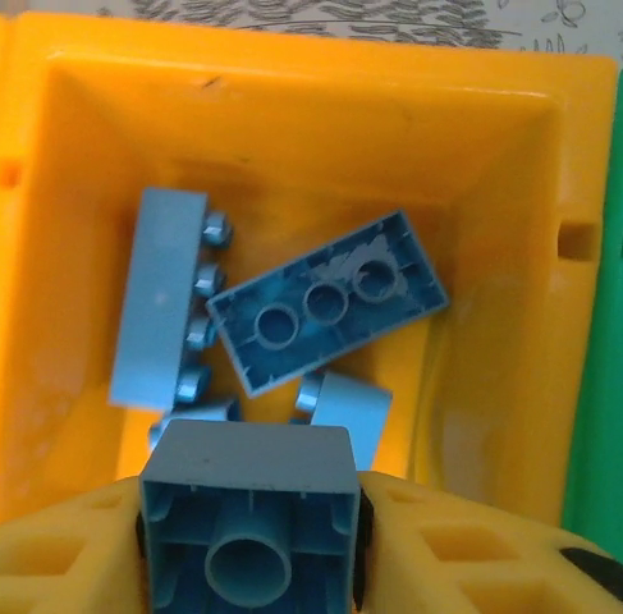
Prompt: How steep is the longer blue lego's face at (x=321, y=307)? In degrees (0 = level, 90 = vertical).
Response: 0°.

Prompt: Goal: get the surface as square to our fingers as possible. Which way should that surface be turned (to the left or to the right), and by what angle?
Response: Turn it 8° right.

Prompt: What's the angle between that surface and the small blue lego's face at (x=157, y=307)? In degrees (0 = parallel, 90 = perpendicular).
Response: 0°.

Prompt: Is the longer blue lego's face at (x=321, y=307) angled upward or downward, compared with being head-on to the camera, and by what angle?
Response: 2° up.

